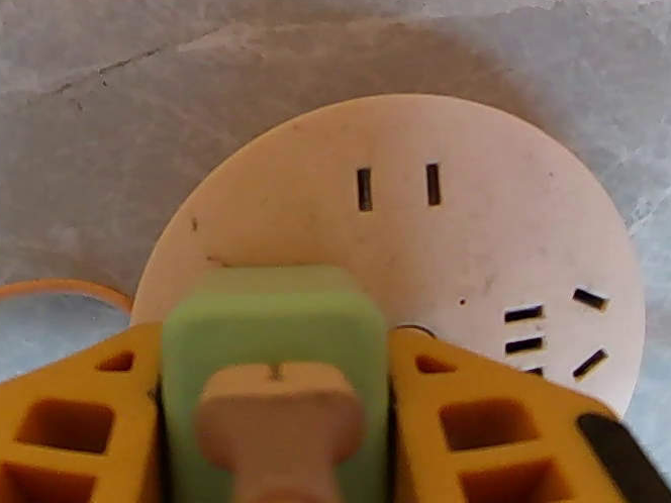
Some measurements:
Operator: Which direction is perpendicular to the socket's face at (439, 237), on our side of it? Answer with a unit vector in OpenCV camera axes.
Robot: [0.07, 0.10, -0.99]
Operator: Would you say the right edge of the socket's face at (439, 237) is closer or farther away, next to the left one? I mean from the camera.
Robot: farther away
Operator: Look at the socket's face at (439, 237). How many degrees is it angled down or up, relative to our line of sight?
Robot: down by 4°
